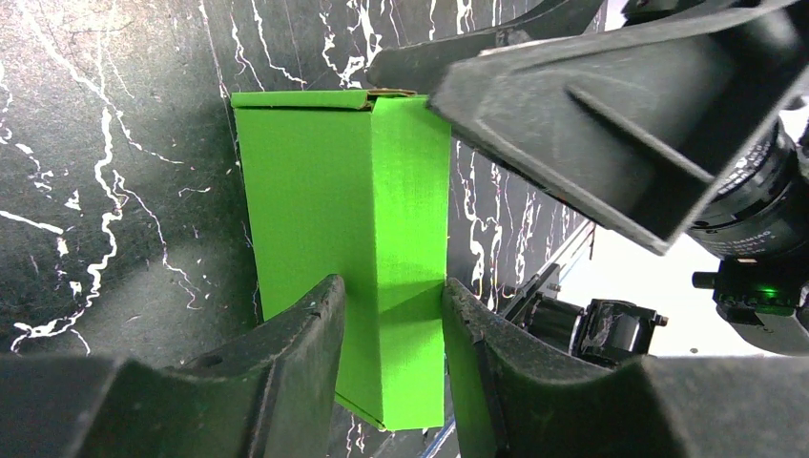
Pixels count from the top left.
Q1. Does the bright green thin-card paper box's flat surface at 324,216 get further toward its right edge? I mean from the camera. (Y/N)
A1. N

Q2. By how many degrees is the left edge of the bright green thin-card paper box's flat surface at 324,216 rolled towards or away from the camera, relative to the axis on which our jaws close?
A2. away from the camera by 40°

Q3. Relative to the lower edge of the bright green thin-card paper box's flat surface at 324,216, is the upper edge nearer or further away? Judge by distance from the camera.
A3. nearer

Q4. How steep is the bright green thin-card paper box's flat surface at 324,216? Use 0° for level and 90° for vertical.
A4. 88°

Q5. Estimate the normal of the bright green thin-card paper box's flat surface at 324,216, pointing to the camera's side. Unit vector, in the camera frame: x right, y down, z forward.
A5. (-0.63, 0.24, -0.73)

